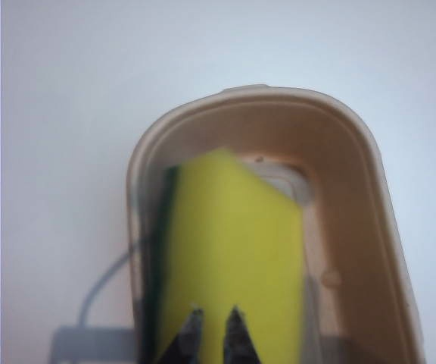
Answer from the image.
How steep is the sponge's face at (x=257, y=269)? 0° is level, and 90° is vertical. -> 47 degrees
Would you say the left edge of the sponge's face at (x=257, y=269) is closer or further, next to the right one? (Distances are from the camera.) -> closer
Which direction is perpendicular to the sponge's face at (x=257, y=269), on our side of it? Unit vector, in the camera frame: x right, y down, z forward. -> (0.68, -0.13, -0.72)
